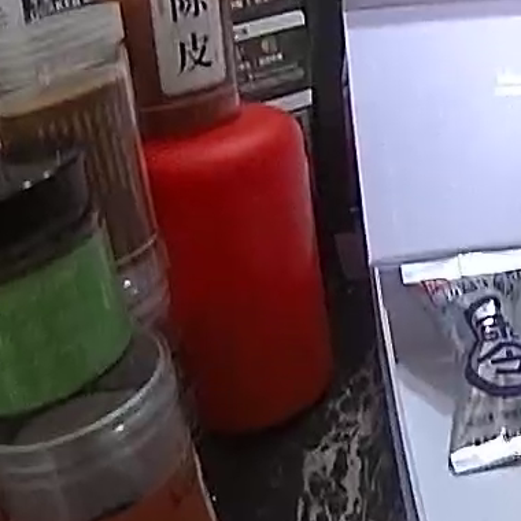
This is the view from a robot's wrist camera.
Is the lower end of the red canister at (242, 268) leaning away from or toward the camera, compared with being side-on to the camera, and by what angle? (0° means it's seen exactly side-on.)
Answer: 22 deg away from the camera
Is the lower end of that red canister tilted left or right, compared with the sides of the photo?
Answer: right
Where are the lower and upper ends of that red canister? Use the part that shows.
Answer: (270, 427) and (221, 108)
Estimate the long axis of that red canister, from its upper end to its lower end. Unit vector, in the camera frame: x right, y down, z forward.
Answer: x=0.15, y=0.92, z=0.36
